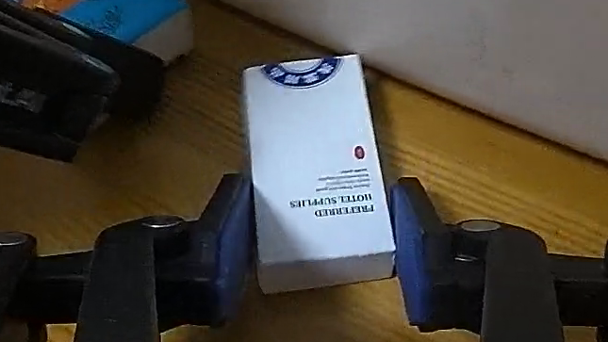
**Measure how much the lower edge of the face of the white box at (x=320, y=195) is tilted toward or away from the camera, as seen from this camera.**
27 degrees toward.

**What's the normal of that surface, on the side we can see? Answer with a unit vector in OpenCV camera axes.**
[-0.10, -0.49, -0.87]

